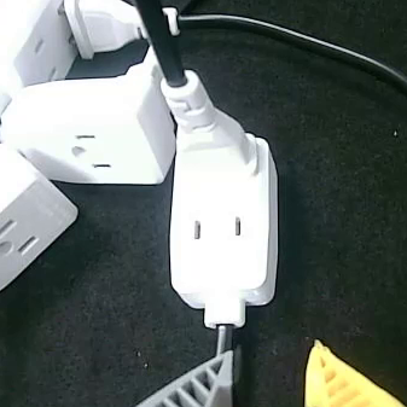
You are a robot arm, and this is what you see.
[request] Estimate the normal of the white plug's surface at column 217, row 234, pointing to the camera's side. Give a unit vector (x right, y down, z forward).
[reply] x=-0.24, y=-0.24, z=-0.94
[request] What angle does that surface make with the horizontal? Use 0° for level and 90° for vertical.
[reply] 13 degrees
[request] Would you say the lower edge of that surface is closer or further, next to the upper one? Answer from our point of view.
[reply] closer
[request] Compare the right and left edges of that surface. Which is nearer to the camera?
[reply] right
